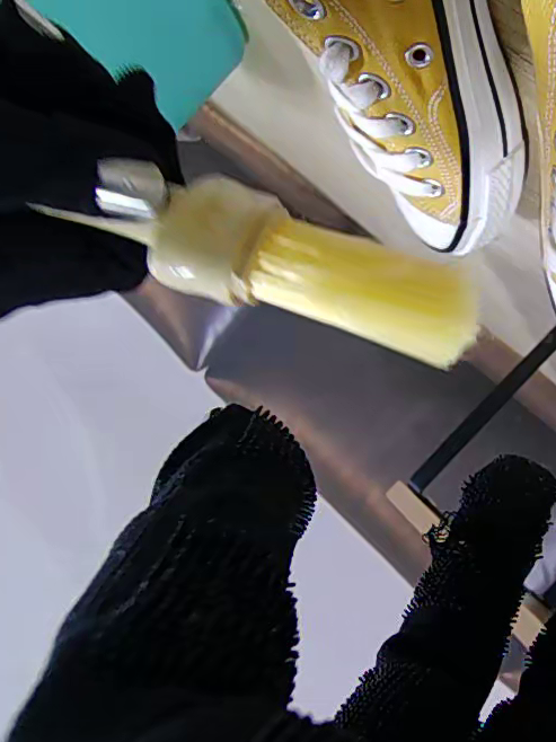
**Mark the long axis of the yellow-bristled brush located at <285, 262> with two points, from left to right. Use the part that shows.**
<41, 172> and <476, 333>

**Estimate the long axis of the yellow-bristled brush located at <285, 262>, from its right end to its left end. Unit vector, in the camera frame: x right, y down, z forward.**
x=-0.95, y=-0.30, z=0.02

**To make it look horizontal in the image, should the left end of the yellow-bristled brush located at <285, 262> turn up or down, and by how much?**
turn it down by 20°

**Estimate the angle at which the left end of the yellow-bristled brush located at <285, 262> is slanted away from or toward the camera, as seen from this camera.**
away by 4°

